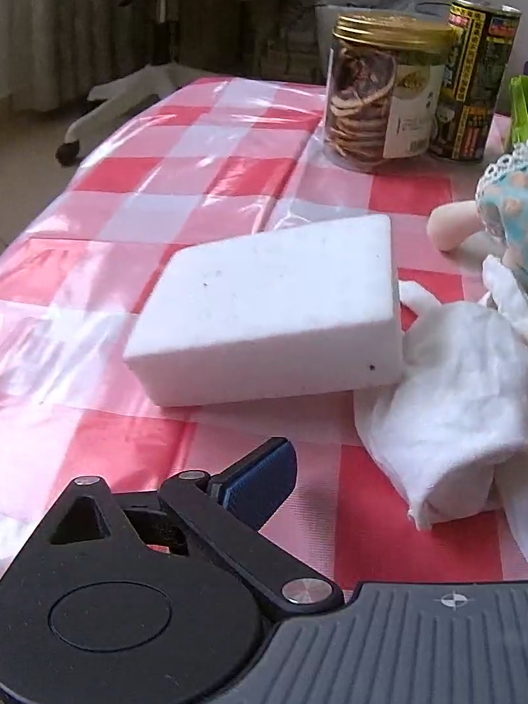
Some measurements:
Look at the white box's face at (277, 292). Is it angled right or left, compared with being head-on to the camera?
Left.

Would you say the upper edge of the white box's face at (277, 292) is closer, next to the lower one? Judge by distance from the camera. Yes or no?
No.

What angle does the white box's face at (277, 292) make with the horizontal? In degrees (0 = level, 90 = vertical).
13 degrees.

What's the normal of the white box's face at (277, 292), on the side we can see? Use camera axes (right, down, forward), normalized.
(-0.31, -0.67, -0.67)

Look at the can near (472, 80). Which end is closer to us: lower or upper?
The upper end.

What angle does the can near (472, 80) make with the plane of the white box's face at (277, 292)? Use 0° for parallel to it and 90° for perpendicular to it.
77 degrees.

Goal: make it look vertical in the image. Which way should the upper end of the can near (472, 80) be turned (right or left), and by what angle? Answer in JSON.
{"turn": "left", "degrees": 12}

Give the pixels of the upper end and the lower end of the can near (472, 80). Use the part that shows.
(489, 2) and (455, 160)

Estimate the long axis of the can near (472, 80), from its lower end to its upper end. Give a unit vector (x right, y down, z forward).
(-0.09, -0.69, -0.71)

